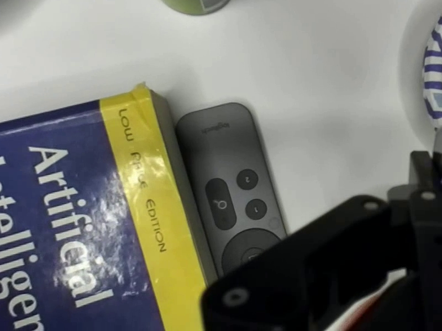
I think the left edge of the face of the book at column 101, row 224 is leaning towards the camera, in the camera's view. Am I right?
Nope.
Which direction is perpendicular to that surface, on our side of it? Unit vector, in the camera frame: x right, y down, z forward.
(-0.08, 0.02, -1.00)
